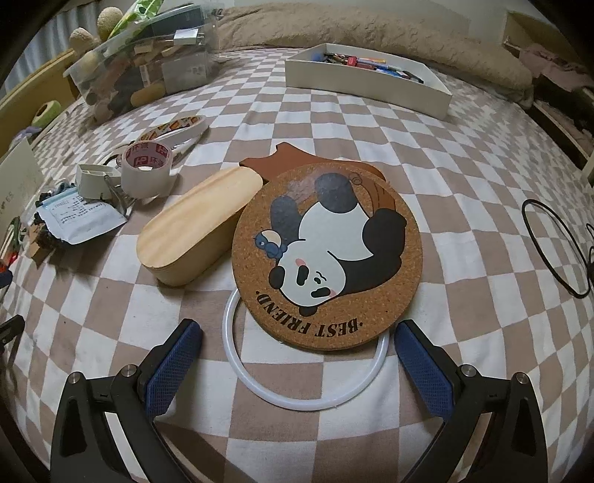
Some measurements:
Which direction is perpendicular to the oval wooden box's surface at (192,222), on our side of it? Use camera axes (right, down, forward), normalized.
x=0.00, y=-0.56, z=-0.83
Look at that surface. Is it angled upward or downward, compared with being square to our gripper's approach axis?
Up
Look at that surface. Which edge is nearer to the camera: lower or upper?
Lower
